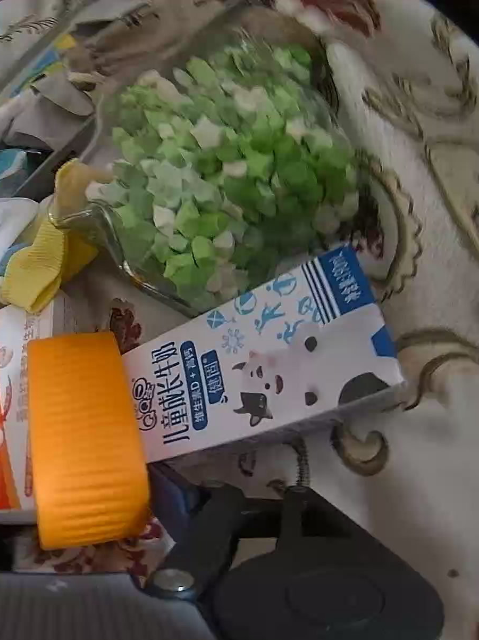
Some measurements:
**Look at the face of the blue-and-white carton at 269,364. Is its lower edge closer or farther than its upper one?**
closer

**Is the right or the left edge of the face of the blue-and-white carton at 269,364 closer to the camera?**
right

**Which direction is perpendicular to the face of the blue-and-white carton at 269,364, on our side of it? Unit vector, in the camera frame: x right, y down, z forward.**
[-0.44, -0.32, -0.84]

